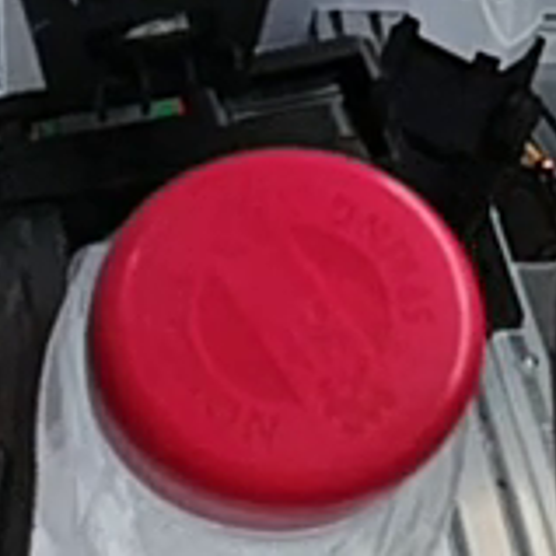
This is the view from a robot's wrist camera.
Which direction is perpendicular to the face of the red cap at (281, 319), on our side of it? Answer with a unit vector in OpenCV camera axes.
x=0.04, y=-0.24, z=-0.97
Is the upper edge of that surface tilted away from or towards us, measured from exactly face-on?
Away.
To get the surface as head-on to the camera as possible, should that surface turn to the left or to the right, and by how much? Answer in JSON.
{"turn": "left", "degrees": 3}
